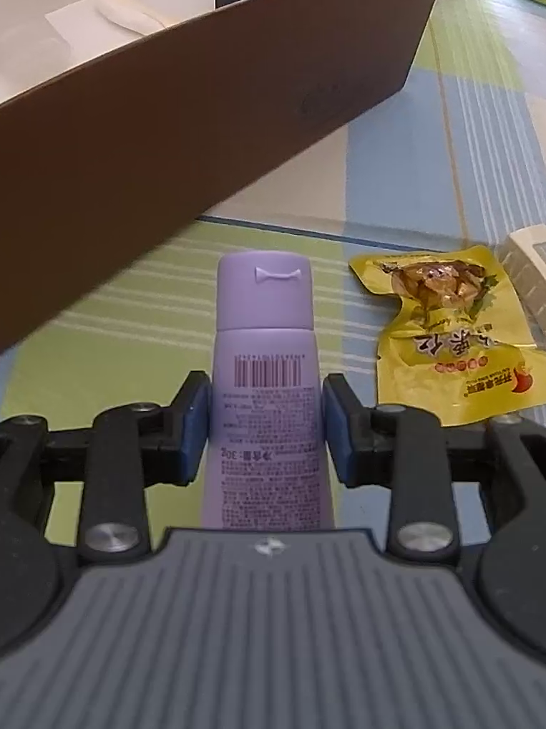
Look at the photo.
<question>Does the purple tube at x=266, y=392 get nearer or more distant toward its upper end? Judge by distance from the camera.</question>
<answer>More distant.</answer>
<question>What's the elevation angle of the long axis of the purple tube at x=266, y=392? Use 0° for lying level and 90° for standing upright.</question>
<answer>13 degrees.</answer>
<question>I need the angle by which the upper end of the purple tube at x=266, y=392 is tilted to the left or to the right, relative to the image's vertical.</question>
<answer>Left by 1 degree.</answer>
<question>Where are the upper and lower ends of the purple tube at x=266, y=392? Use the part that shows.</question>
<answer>x=263, y=251 and x=270, y=531</answer>
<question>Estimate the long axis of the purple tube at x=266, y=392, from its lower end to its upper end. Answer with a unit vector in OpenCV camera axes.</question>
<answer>[-0.03, -0.98, 0.18]</answer>
